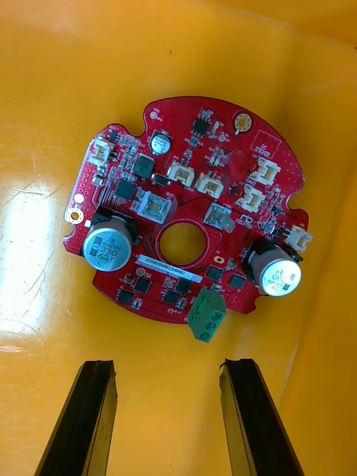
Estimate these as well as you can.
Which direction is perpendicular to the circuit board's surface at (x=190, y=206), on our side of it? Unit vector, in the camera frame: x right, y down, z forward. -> (0.11, 0.37, -0.92)
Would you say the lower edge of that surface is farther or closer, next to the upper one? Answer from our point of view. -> farther
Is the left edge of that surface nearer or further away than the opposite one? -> nearer
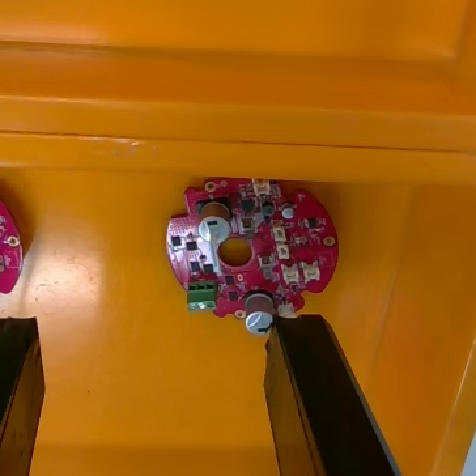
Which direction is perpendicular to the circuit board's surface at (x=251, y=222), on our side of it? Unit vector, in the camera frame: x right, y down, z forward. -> (-0.02, 0.58, -0.82)
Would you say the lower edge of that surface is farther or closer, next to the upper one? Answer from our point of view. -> farther
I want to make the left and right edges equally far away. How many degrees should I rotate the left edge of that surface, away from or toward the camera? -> 0°
